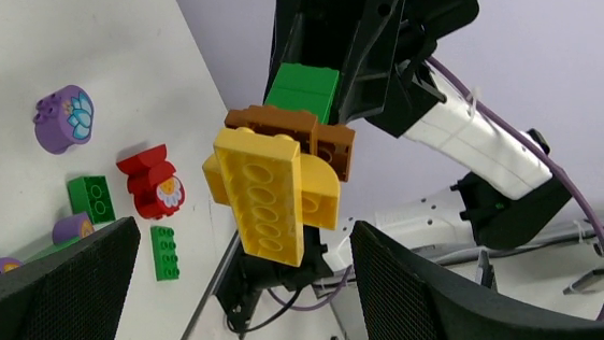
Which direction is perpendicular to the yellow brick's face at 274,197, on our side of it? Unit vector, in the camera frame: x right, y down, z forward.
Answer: [-0.26, 0.77, -0.58]
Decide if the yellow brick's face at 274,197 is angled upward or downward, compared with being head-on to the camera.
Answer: down
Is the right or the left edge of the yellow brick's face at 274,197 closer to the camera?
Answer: right
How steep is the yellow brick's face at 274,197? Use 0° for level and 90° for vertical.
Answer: 72 degrees
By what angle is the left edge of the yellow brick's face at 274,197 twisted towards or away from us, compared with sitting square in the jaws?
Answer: 17 degrees away
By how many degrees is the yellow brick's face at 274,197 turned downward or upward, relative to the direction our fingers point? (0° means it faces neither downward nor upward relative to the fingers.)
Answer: 5 degrees down
